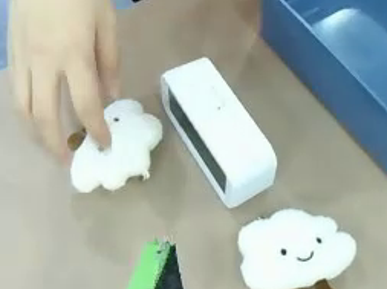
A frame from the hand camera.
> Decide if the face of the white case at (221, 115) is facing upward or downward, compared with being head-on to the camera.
Up.
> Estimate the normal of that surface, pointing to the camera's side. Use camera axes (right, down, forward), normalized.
x=-0.05, y=-0.49, z=-0.87
